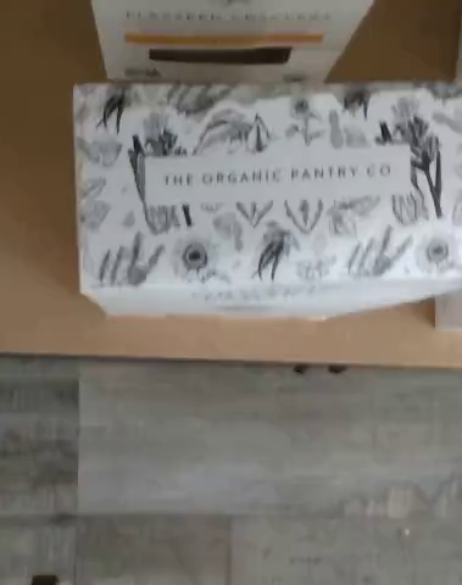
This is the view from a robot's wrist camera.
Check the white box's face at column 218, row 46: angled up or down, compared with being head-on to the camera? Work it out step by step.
Normal (right, down, forward): [-0.11, 0.99, -0.06]
Result: down
